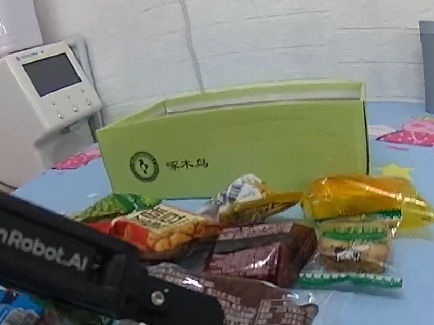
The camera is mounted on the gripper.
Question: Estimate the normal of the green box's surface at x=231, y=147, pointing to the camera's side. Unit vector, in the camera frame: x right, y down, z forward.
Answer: (-0.35, 0.33, -0.88)

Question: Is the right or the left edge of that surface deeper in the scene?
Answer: left

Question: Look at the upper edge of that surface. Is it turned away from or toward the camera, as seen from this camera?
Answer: toward

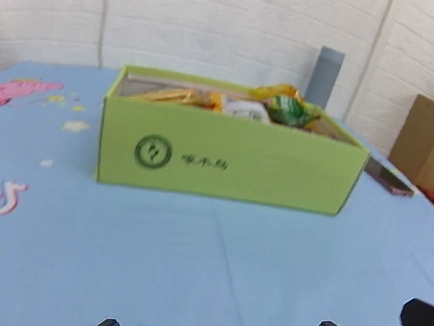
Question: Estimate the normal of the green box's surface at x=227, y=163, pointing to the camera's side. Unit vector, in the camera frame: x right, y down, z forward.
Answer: (0.13, 0.46, -0.88)

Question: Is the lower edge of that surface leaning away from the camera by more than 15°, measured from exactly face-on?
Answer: yes

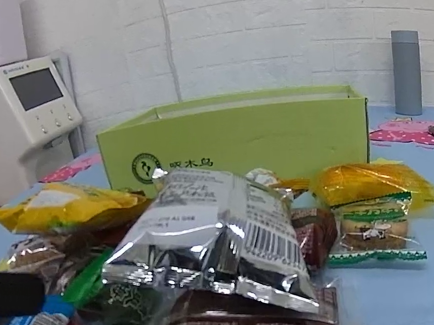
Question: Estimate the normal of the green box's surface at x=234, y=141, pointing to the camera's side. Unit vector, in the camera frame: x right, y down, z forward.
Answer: (-0.25, 0.29, -0.92)

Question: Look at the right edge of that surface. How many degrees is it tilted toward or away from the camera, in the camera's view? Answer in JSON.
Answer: {"direction": "toward", "degrees": 12}

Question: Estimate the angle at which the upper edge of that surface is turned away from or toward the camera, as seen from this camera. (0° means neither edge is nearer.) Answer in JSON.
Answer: {"direction": "toward", "degrees": 14}

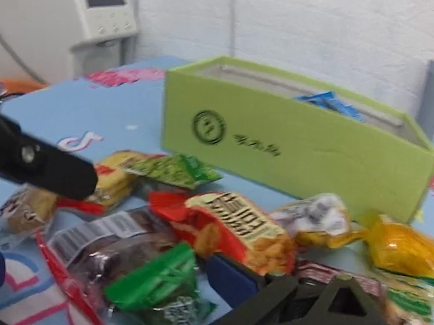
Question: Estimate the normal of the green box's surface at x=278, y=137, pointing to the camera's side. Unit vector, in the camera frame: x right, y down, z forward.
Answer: (-0.37, 0.38, -0.85)

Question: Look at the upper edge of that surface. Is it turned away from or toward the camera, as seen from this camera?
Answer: toward

